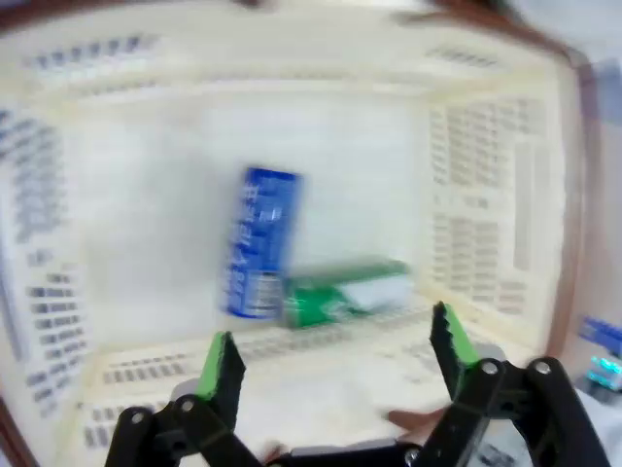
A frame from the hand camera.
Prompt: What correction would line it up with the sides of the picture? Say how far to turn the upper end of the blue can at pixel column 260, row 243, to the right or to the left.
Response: Turn it left by 10°

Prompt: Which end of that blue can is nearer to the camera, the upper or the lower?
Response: Upper

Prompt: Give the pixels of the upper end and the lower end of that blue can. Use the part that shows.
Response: column 274, row 169 and column 247, row 318

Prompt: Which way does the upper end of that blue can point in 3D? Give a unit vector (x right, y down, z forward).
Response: (0.20, -0.97, -0.11)

